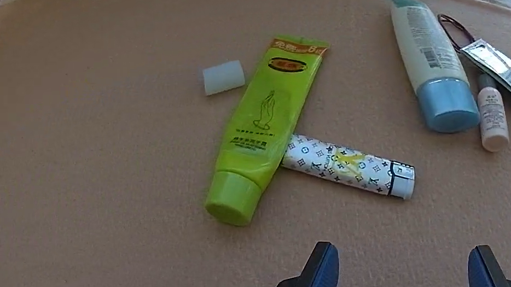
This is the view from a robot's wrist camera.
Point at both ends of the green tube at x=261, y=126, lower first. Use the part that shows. x=228, y=224 and x=303, y=32
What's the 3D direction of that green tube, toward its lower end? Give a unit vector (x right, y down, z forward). x=-0.29, y=0.76, z=-0.58
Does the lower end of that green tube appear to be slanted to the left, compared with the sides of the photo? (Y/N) Y
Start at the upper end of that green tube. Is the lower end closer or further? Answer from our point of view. closer
